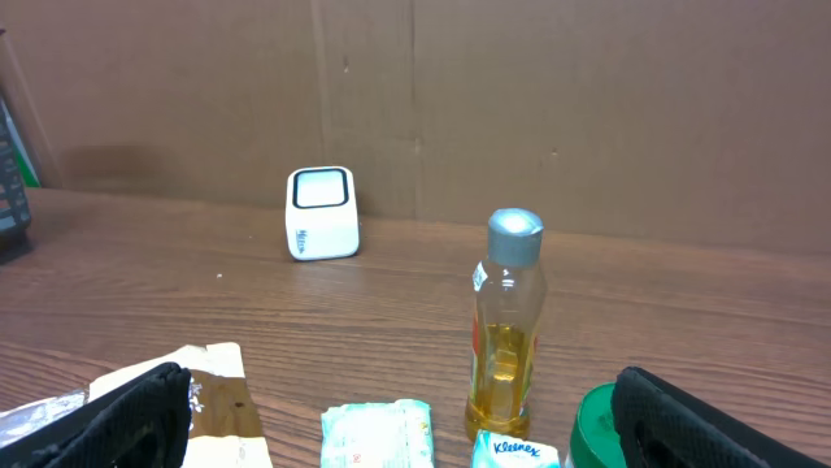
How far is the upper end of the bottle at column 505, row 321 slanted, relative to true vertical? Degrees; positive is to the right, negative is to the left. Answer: 0
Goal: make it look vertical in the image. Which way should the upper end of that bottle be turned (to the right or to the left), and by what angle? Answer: turn it left by 5 degrees
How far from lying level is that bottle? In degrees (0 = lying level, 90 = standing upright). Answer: 83 degrees
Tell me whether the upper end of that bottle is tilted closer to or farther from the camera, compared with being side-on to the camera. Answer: closer
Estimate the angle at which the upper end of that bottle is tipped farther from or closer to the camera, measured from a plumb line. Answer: farther by 7 degrees
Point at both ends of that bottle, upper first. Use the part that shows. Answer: column 515, row 208 and column 494, row 444
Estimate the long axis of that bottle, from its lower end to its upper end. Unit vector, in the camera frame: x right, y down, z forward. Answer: (0.01, -0.95, -0.32)
